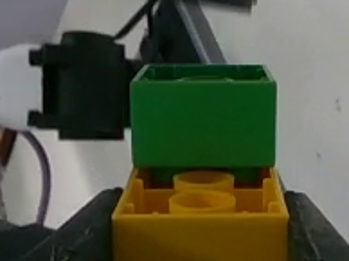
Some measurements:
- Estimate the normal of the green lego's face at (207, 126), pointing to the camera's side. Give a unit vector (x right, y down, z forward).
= [-0.07, 0.19, -0.98]
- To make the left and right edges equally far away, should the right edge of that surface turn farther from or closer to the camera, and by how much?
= Turn it farther from the camera by 2 deg.
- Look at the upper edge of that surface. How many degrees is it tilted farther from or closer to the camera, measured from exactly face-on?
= Closer by 11 deg.
